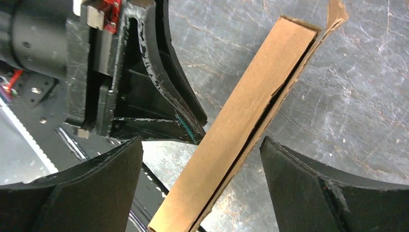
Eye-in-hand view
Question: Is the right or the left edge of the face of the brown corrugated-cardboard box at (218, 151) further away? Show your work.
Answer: Normal (right, down, forward): [-0.28, -0.11, -0.95]
Result: The left edge

